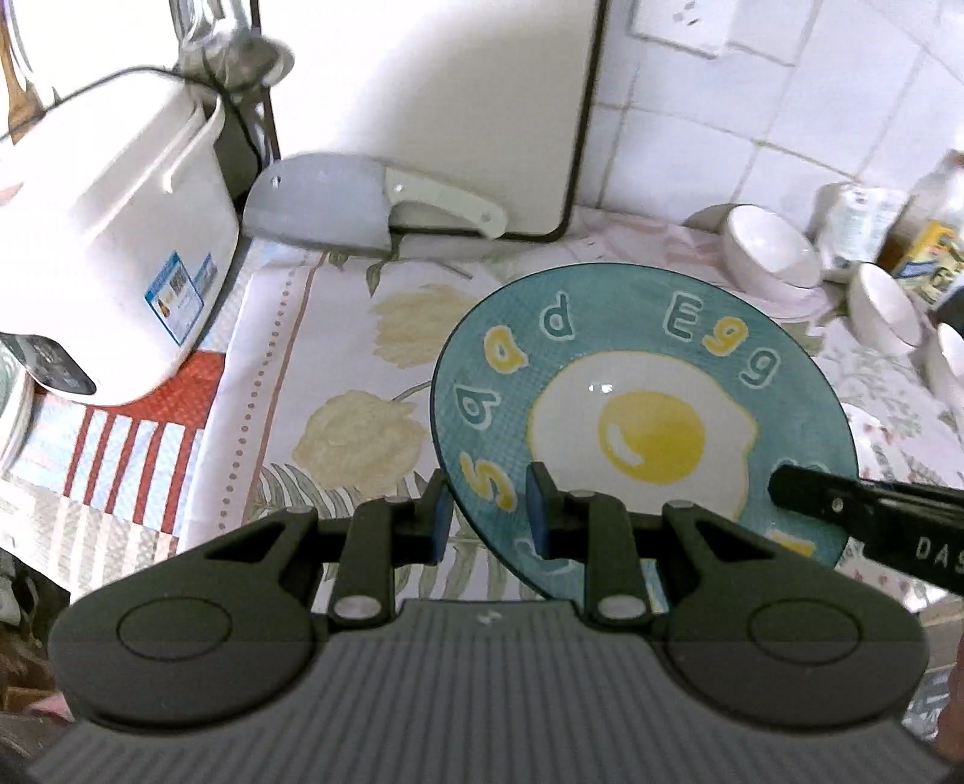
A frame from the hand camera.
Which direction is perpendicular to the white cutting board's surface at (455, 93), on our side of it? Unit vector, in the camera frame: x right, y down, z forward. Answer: (-0.06, 0.82, -0.57)
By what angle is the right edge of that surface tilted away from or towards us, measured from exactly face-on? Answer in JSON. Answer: {"direction": "towards", "degrees": 6}
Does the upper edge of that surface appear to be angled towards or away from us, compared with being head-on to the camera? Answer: towards
